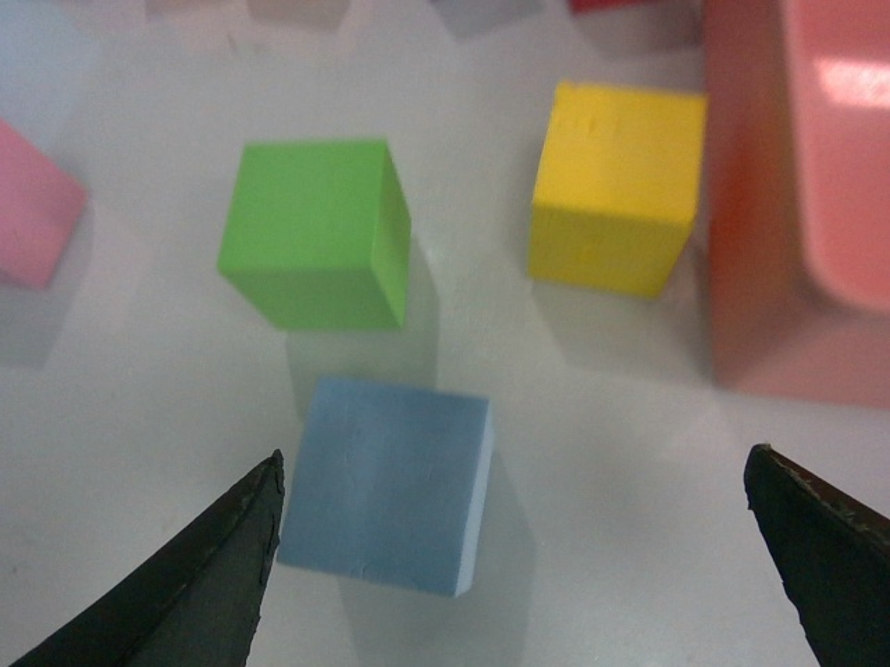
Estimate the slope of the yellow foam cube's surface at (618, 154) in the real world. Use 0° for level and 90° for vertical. 2°
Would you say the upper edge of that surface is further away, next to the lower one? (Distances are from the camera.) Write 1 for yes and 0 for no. 1
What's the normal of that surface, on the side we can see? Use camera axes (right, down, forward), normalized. [-0.13, -0.39, -0.91]
